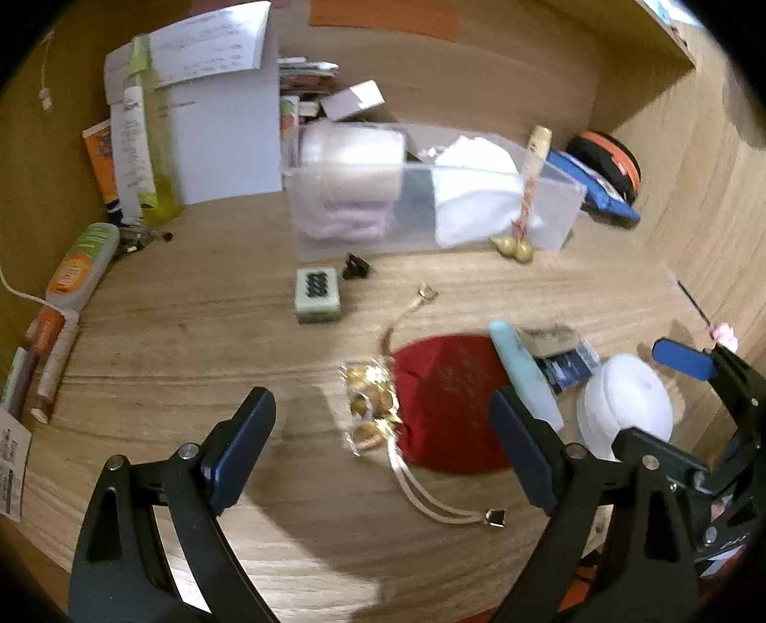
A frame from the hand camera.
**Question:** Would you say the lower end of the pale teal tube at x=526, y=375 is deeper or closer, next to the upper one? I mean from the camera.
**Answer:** Closer.

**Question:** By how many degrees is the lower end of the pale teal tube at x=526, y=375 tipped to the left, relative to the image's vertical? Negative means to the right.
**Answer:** -29

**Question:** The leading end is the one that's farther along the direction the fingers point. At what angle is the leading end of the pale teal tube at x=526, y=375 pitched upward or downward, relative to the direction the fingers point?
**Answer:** 33 deg up.

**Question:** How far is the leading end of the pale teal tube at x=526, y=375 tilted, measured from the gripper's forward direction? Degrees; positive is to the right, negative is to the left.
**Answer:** -18

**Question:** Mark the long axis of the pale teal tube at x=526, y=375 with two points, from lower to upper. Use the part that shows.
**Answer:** x=556, y=432 and x=493, y=320

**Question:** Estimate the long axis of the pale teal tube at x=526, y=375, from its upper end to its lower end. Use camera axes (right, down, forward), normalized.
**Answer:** x=0.27, y=0.72, z=-0.64

